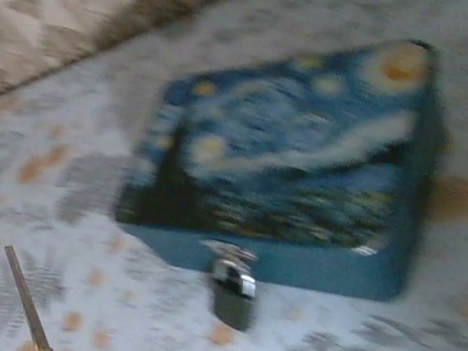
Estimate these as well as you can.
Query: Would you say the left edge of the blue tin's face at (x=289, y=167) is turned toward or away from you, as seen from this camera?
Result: Away
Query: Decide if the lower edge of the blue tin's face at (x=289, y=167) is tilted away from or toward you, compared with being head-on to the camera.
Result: Toward
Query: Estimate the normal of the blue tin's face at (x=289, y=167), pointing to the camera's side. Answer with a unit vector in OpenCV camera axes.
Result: x=-0.39, y=-0.53, z=-0.75
